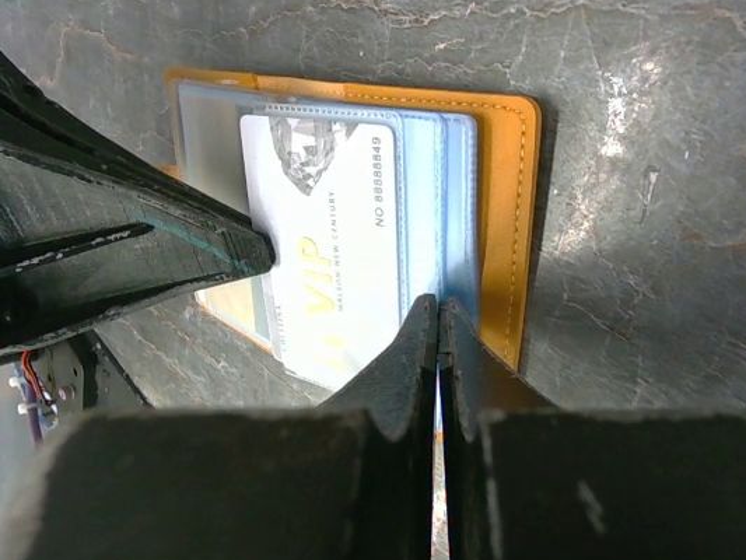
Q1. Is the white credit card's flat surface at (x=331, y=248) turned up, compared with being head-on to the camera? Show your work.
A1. Normal (right, down, forward): (-0.62, 0.32, -0.71)
Result: No.

